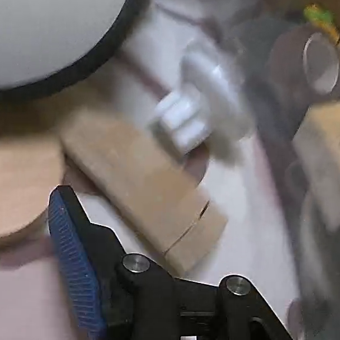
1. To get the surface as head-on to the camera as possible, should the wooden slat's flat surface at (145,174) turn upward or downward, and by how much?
Turn it 35° down.
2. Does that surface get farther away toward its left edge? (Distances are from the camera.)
No.
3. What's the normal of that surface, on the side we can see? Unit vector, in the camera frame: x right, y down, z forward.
(0.37, -0.56, -0.74)
